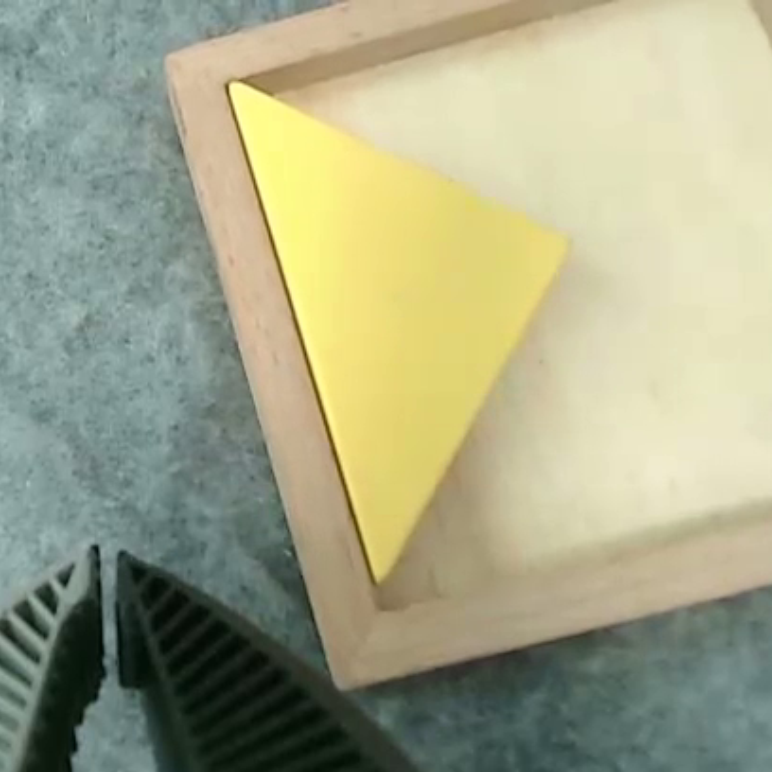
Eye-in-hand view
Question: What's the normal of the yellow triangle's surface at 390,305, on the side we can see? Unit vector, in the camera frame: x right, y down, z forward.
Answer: [0.10, -0.28, -0.95]

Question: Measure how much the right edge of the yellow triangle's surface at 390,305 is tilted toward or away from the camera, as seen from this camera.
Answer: 6 degrees away

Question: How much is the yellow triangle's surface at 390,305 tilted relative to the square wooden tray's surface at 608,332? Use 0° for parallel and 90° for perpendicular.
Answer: 1 degree

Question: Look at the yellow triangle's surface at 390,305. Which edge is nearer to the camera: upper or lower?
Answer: Lower

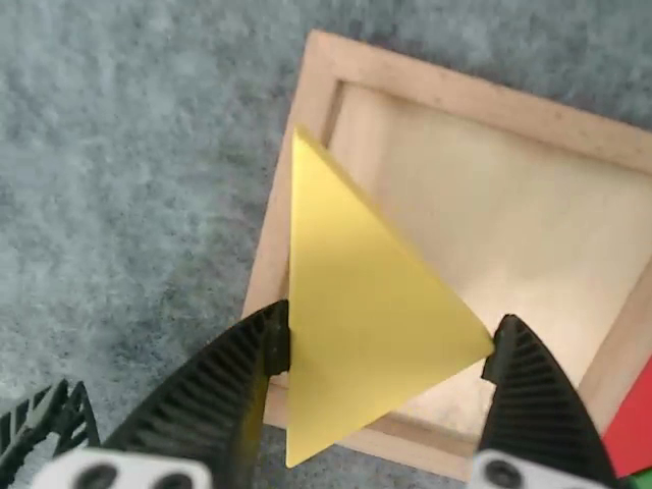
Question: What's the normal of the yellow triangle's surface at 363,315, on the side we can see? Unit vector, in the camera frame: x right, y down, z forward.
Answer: [-0.15, 0.36, -0.92]

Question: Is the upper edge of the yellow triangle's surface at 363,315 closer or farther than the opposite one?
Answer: Closer

